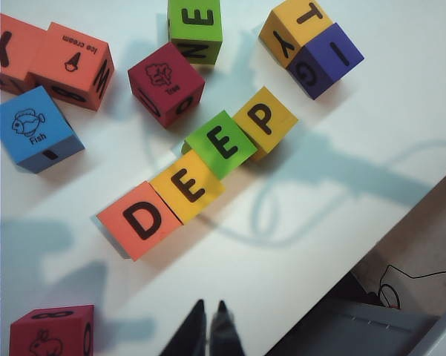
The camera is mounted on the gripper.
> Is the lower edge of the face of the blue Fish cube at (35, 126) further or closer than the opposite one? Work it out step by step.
Normal (right, down, forward): x=0.18, y=-0.14, z=-0.97
Result: Closer.
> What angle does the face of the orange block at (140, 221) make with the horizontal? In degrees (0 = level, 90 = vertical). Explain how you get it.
Normal (right, down, forward): x=0.18, y=-0.14, z=-0.97
Up: x=0.19, y=-0.15, z=-0.97
Result: 1°.
